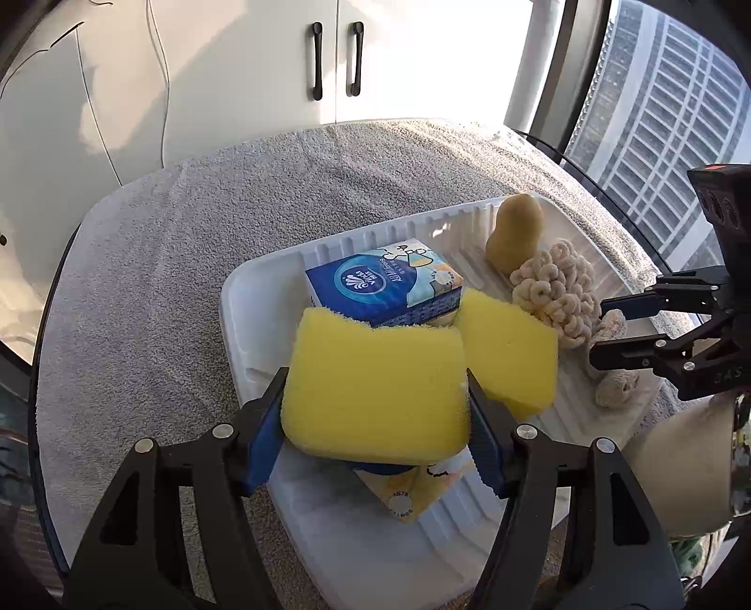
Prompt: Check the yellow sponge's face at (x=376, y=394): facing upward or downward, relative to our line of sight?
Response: Up.

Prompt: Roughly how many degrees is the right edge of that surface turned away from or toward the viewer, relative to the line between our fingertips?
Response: Away by 4 deg.

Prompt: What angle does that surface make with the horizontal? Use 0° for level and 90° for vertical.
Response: 3 deg.

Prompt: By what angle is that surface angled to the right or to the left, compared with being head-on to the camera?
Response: Right by 6 deg.

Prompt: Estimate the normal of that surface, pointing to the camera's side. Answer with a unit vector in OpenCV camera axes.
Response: (0.10, -0.58, -0.81)

